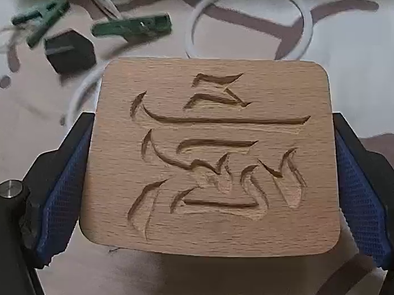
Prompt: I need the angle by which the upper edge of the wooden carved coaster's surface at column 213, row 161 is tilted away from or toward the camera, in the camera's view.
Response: away by 13 deg

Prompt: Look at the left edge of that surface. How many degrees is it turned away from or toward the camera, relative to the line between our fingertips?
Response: away by 3 deg

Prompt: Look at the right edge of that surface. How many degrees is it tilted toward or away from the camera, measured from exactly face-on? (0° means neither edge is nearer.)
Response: toward by 3 deg

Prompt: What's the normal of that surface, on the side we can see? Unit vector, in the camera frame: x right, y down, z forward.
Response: (-0.09, -0.26, -0.96)

